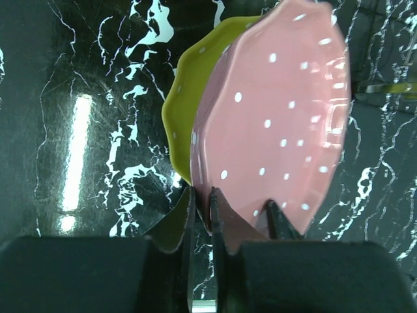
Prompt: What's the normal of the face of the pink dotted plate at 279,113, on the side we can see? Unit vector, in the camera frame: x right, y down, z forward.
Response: x=0.49, y=0.31, z=-0.82

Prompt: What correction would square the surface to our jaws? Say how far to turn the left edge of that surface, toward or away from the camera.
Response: Turn it away from the camera by 29 deg.

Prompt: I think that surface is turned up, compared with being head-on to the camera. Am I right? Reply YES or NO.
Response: NO

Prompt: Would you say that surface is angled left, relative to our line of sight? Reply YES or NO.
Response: NO

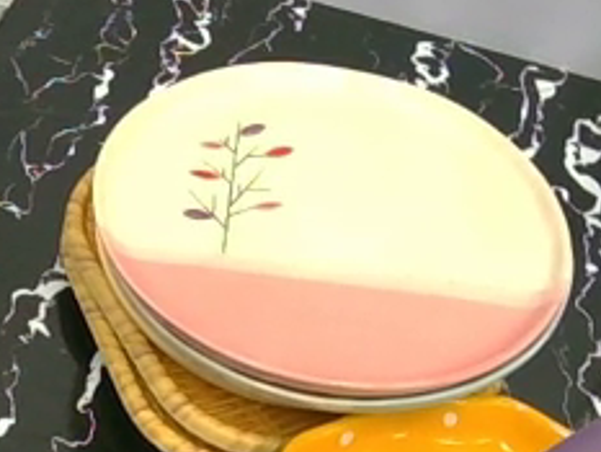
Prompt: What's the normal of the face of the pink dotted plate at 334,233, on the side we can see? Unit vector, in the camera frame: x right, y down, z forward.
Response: x=0.17, y=-0.72, z=-0.67

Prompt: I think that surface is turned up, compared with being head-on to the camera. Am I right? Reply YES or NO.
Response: YES

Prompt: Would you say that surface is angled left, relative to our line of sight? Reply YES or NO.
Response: NO

